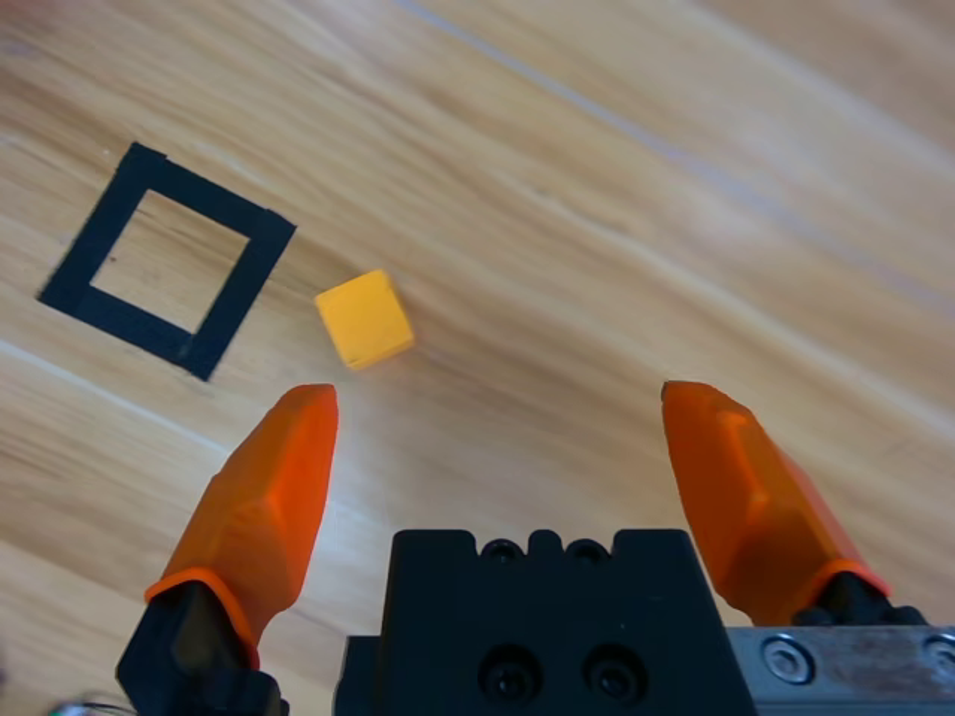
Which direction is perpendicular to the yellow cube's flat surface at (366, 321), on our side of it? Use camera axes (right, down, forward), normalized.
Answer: (0.12, -0.07, -0.99)
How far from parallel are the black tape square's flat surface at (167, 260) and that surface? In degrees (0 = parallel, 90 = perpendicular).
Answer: 2°
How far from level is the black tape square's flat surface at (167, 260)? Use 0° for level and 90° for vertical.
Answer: 0°
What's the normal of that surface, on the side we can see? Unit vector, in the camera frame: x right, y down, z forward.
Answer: (0.14, -0.10, -0.99)
